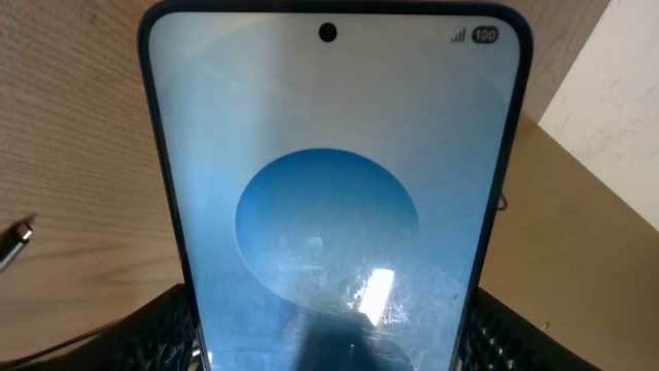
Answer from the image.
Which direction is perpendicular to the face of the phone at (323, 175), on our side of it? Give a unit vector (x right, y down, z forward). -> (-0.06, 0.37, -0.93)
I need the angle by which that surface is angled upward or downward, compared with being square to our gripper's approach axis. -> up by 4 degrees
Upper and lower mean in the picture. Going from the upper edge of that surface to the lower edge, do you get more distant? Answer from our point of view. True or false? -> true
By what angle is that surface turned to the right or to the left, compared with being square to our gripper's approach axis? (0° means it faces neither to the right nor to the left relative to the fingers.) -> left by 3 degrees
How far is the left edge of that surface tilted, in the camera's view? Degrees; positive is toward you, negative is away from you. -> -5
